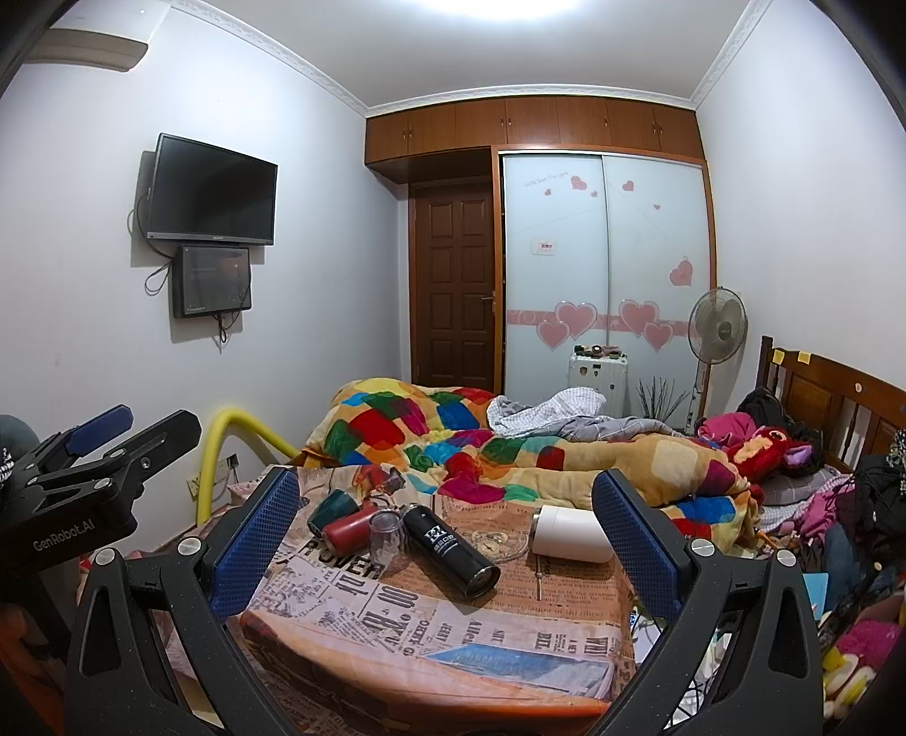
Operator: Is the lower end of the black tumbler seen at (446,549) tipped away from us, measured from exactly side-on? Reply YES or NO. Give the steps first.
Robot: Ends: lower (488,591); upper (405,504)
Axis, upper to lower (right, down, forward): [0.57, 0.25, -0.78]
Result: NO
